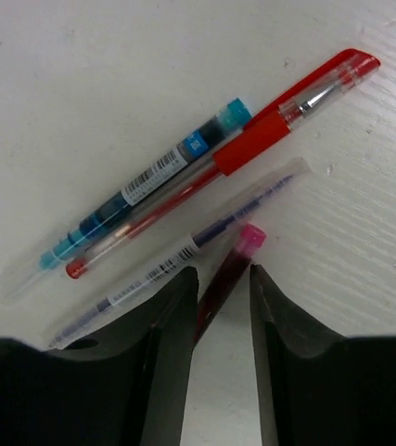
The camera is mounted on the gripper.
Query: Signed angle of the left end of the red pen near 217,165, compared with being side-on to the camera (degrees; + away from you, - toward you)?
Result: 18
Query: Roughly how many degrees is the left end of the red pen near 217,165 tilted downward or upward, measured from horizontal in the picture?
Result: Down by 36°.
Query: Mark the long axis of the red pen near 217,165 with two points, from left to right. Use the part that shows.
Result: 69,275 and 373,51
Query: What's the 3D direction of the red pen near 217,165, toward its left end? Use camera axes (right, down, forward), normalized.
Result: (-0.76, 0.53, 0.37)
